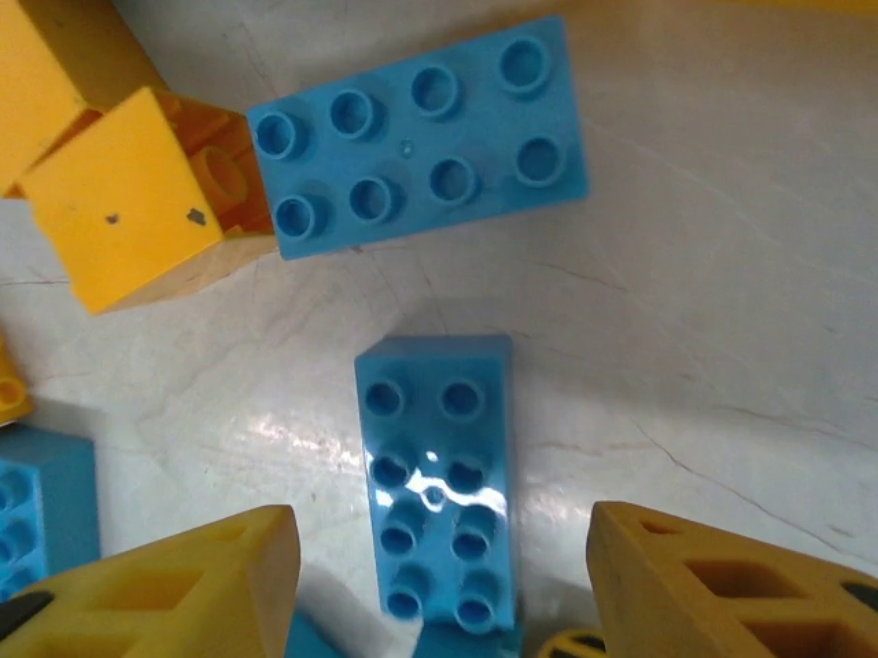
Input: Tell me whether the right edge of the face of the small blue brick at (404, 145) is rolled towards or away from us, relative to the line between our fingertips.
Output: towards us
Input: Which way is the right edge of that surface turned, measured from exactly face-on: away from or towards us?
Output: towards us
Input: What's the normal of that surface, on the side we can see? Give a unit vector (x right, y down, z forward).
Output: x=-0.22, y=0.21, z=-0.95
